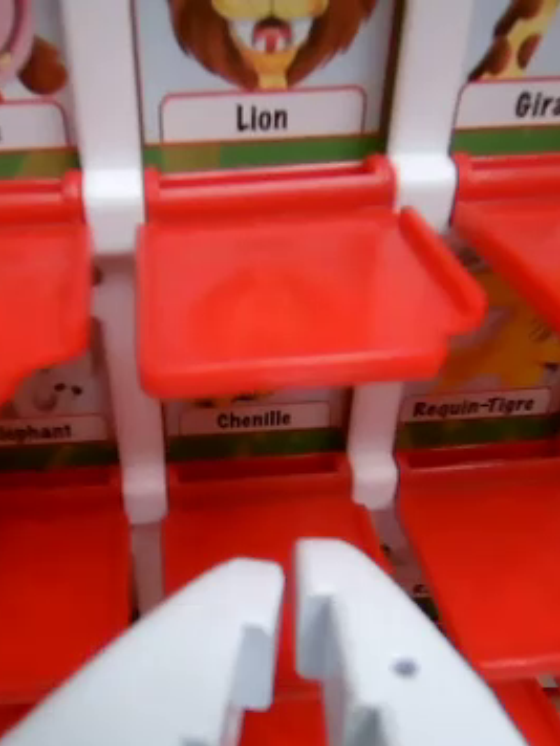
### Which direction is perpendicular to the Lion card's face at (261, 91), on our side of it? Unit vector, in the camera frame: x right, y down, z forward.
[0.14, 0.55, -0.83]

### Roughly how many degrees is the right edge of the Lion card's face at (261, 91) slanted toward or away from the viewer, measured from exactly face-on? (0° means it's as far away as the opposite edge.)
away from the viewer by 7 deg

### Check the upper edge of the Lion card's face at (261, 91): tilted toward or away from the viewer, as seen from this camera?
toward the viewer

